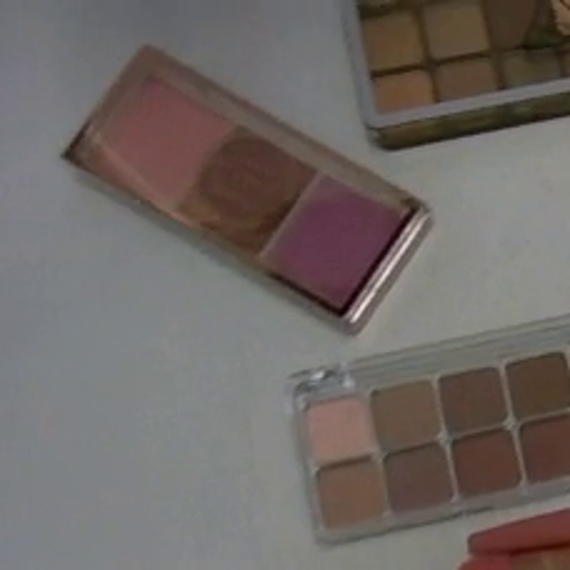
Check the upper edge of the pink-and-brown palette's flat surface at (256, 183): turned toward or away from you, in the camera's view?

away

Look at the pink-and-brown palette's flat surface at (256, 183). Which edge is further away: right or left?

left

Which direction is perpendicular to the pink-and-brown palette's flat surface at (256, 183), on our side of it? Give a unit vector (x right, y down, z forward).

x=-0.39, y=-0.41, z=-0.82

